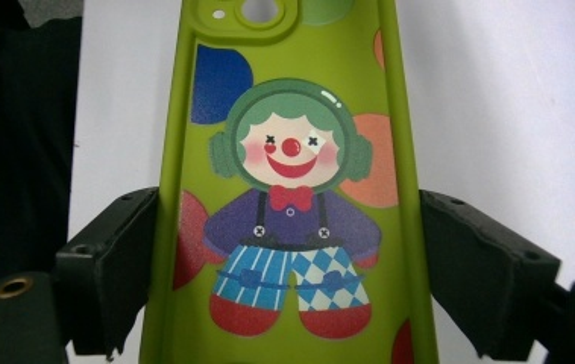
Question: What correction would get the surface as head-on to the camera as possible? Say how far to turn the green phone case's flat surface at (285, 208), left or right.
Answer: Turn it 5 degrees left.

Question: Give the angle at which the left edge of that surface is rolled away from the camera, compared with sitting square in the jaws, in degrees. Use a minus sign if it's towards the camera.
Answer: 1

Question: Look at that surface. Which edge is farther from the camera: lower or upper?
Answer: Upper.

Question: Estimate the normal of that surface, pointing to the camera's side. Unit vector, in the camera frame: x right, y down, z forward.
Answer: [0.09, -0.31, -0.95]

